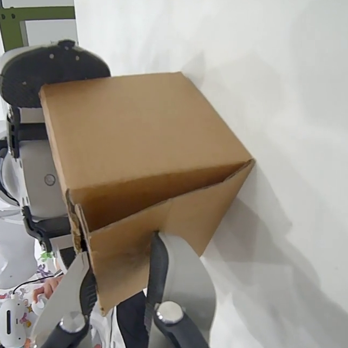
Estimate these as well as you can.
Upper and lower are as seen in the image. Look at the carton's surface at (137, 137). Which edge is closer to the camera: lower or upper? The lower edge
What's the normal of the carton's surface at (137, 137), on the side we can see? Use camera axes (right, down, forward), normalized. (0.15, -0.73, -0.67)
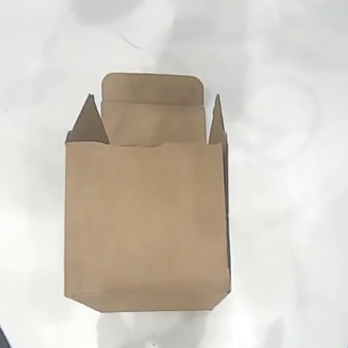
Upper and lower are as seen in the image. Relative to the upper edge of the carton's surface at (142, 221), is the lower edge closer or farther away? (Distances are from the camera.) Closer
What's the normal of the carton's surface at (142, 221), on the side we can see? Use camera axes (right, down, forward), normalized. (0.03, -0.46, -0.89)
